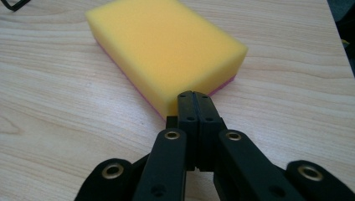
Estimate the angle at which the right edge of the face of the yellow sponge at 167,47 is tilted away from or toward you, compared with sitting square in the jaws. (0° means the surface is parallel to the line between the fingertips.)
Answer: 1° away
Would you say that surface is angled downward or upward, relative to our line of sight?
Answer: Up
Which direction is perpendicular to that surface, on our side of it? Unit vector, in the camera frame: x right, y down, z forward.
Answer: x=0.03, y=-0.50, z=-0.87
